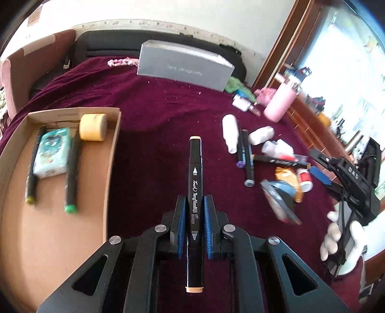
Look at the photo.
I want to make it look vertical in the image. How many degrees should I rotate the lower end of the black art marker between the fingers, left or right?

turn it 1 degree right

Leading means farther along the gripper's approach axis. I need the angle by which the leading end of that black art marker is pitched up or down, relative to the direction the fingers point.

42 degrees up

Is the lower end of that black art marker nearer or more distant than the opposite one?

nearer

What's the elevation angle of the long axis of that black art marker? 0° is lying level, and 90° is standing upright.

5 degrees

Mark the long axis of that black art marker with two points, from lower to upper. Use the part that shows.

column 193, row 292 and column 196, row 135

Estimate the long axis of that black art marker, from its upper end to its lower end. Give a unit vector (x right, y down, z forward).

[-0.03, 0.81, -0.58]

